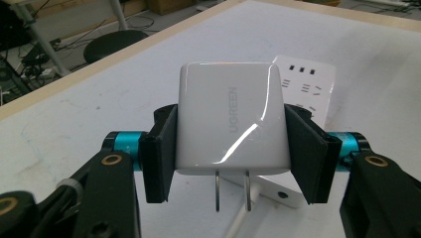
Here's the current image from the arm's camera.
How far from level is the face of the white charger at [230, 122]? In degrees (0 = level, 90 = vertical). 25 degrees
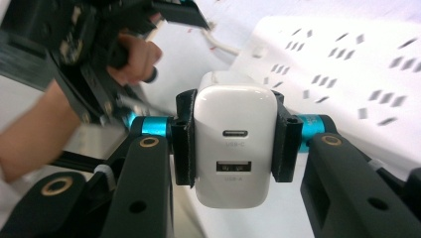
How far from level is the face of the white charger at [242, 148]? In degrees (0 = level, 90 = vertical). 57 degrees
